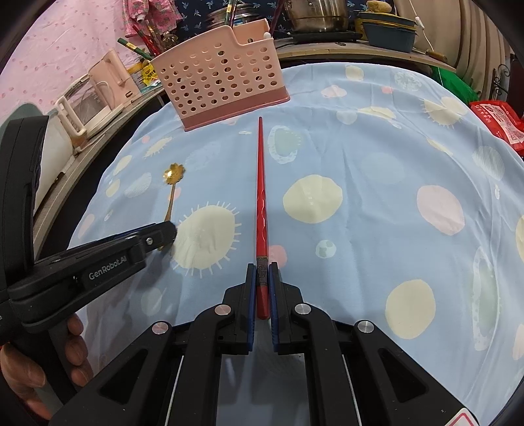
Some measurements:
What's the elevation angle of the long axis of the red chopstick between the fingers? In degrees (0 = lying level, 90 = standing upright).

2 degrees

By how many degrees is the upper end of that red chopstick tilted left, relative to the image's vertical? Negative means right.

1

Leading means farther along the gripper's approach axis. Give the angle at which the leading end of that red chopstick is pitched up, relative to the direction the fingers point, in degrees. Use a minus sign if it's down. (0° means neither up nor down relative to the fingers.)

38

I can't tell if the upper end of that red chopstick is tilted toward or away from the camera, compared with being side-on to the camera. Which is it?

Away

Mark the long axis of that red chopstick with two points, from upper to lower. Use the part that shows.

<260, 116> and <262, 319>

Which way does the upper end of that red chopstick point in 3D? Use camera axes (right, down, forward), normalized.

(-0.01, -0.77, 0.63)

